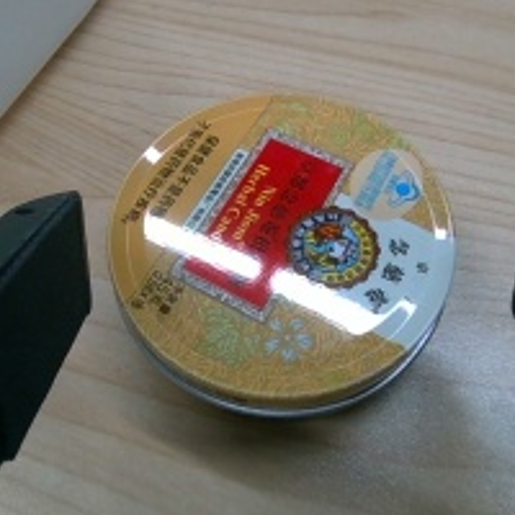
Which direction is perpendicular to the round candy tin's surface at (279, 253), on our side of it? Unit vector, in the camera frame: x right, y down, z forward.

x=-0.02, y=-0.43, z=-0.90

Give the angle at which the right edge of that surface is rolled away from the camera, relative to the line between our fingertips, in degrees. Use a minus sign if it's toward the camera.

-2

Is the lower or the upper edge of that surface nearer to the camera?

The lower edge

